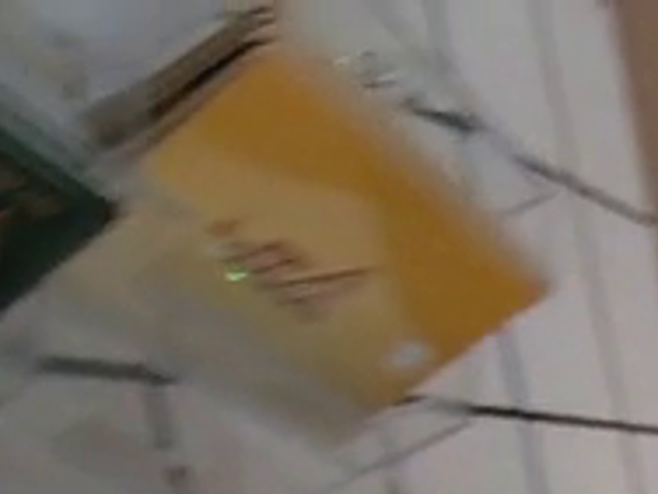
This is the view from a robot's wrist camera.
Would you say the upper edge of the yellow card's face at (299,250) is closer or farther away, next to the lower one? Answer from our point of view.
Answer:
closer
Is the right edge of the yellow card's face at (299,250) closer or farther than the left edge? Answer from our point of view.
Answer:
farther
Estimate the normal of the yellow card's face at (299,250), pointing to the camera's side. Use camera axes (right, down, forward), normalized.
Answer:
x=0.30, y=0.68, z=-0.67
